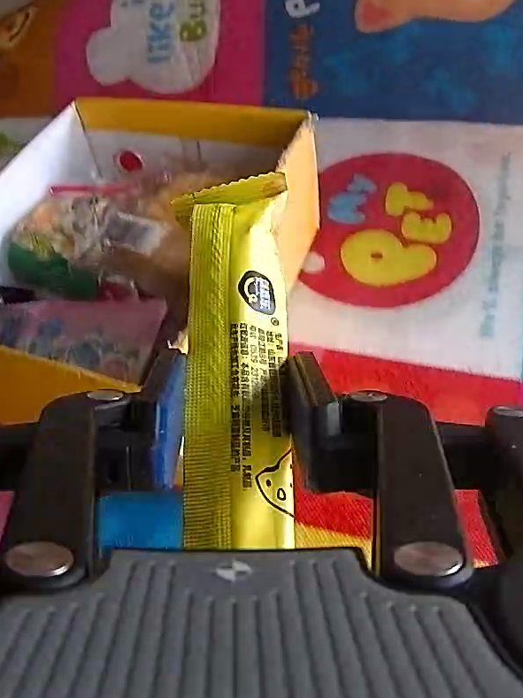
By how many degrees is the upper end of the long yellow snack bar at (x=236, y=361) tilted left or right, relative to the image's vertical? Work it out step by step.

Ends: upper (x=236, y=172); lower (x=236, y=549)
Result: 0 degrees.

